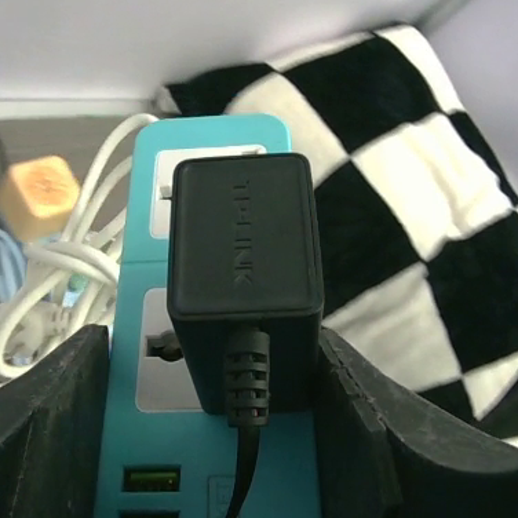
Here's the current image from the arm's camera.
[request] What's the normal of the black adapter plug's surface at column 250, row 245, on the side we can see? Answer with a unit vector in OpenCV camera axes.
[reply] (-0.03, -0.47, -0.88)
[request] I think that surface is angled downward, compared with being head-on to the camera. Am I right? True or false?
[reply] False.
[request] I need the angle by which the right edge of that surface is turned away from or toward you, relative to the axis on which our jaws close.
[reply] Toward by 6 deg.
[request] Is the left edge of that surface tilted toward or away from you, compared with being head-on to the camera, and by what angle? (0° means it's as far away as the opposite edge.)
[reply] Away by 3 deg.
